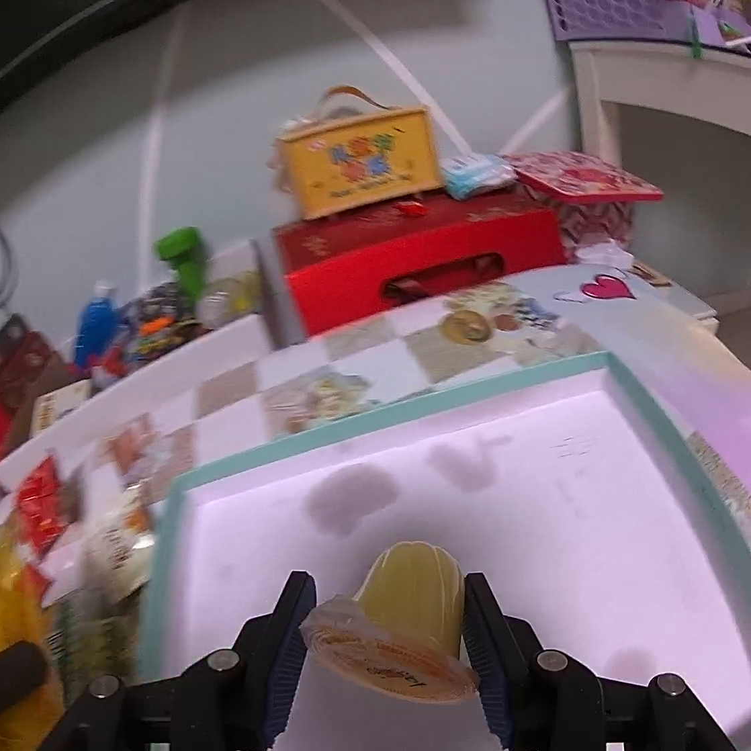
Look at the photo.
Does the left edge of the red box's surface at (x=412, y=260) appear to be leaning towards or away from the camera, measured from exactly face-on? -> Towards
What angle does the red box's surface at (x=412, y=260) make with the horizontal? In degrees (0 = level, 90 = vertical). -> 69 degrees
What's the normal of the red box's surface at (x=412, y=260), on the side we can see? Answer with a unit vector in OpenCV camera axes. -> [0.18, 0.21, -0.96]
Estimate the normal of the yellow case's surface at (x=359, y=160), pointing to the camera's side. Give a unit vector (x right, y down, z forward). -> [0.25, 0.55, -0.80]
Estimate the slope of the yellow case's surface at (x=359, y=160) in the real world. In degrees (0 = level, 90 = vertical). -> 89 degrees
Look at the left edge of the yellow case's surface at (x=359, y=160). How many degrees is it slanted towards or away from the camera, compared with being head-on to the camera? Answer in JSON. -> {"direction": "towards", "degrees": 12}
